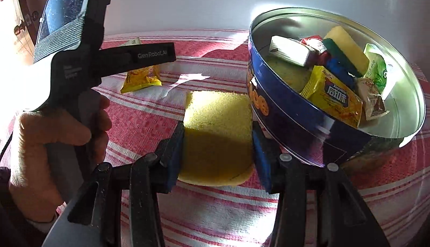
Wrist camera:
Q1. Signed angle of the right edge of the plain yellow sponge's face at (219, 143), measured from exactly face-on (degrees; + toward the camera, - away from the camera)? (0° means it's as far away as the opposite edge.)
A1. -3

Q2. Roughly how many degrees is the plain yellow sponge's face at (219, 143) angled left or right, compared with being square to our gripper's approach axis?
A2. right by 3°

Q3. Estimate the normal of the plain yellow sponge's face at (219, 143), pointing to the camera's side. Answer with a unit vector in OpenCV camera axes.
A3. x=0.03, y=-0.20, z=-0.98

